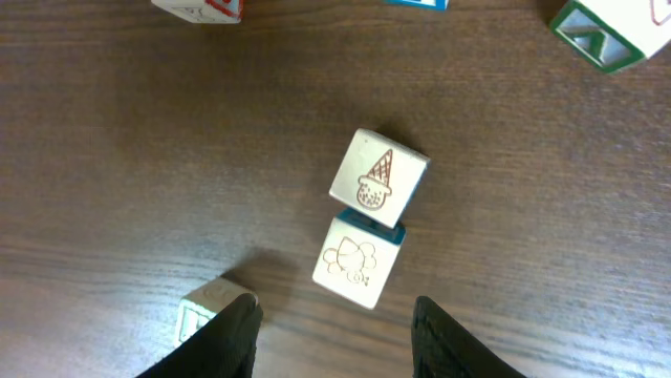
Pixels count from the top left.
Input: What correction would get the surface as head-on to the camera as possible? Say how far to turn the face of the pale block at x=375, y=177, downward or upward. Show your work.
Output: Normal (right, down, forward): (-0.31, 0.12, -0.94)
Result: turn it 5° up
